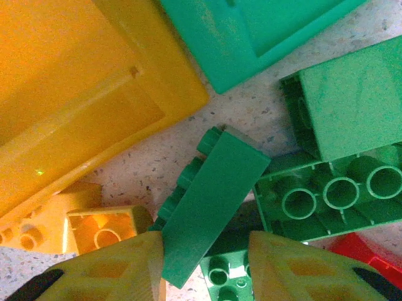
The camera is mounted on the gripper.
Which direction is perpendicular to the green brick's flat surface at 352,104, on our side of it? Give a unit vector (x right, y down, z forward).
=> x=-0.13, y=0.19, z=-0.97
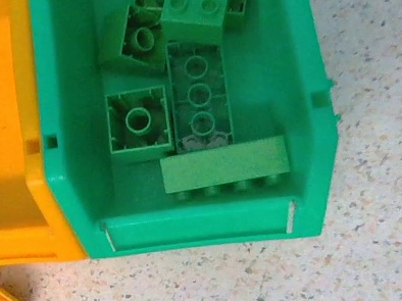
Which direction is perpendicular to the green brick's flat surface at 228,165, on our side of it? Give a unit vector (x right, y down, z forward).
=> x=-0.06, y=-0.14, z=-0.99
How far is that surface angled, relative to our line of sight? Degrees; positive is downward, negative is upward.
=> -6
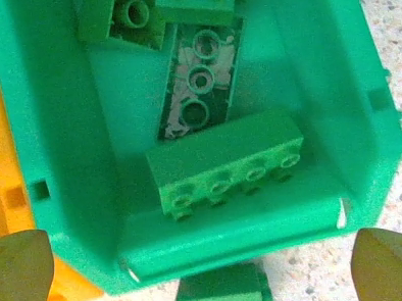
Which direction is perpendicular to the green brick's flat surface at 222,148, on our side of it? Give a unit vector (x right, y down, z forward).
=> x=-0.06, y=-0.56, z=-0.83
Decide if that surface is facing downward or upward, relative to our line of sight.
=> Up
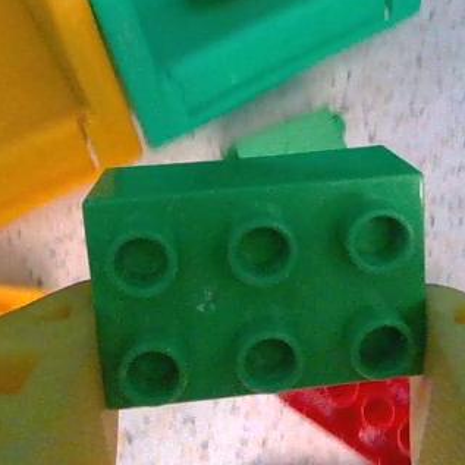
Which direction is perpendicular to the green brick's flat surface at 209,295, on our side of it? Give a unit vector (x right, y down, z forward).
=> x=0.03, y=0.29, z=-0.96
